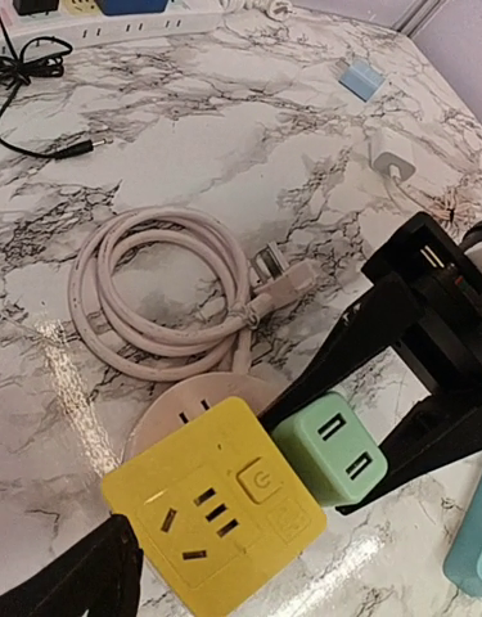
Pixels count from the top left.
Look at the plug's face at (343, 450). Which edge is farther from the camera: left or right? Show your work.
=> Normal (right, down, forward): x=0.34, y=-0.40, z=-0.85
Result: right
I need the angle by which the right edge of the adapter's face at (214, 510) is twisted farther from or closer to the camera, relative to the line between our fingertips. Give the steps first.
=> Normal (right, down, forward): x=0.33, y=-0.41, z=-0.85
Line between the fingertips: x=0.98, y=-0.02, z=-0.18
Result: 29° farther
